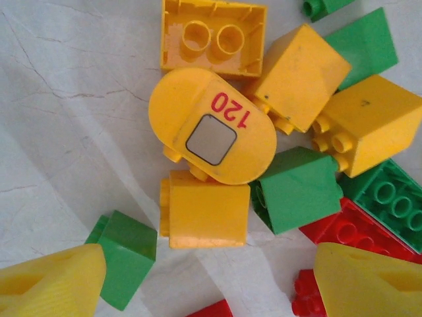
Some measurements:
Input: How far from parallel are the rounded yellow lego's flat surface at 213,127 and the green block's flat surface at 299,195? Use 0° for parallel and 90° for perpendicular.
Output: 1 degree
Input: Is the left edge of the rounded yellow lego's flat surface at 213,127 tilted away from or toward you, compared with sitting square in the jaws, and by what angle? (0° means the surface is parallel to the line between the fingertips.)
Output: Toward me by 8 degrees
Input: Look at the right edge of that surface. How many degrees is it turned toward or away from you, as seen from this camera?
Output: Away from me by 10 degrees
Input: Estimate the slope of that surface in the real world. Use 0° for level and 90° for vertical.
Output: 1 degree
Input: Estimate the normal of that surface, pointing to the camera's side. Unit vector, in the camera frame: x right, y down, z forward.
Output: [0.16, 0.19, -0.97]
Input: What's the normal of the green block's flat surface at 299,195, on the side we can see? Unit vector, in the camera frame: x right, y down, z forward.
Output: [0.15, 0.18, -0.97]
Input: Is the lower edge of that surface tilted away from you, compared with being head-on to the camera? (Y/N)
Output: Y
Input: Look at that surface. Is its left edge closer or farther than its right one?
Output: Closer
